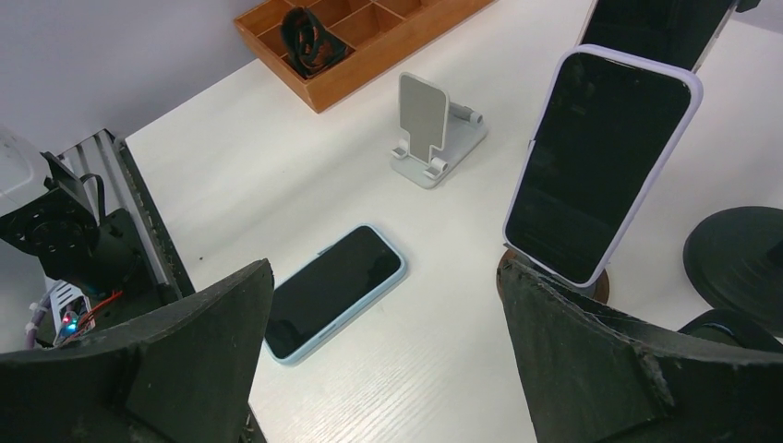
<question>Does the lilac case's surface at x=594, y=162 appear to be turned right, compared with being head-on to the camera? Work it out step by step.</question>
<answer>Normal (right, down, forward): x=-0.71, y=0.39, z=-0.58
Result: no</answer>
